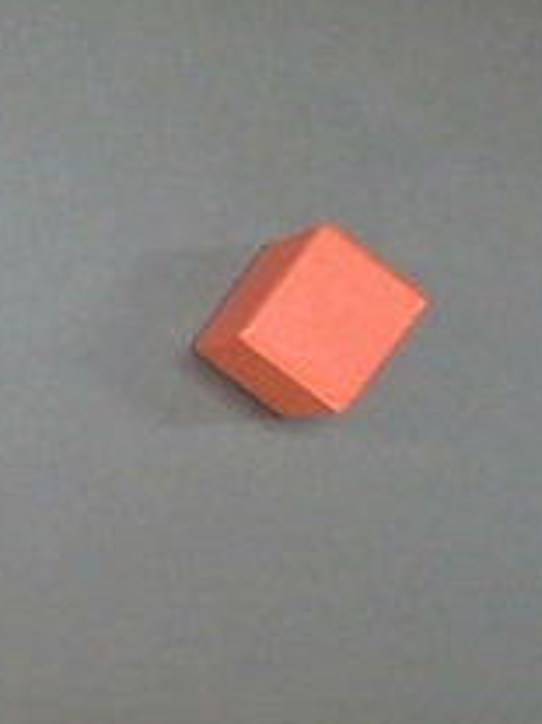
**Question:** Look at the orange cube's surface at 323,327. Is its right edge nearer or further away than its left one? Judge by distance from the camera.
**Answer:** further away

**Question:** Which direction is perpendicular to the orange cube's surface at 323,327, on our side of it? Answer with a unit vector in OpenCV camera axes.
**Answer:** x=0.39, y=-0.04, z=-0.92

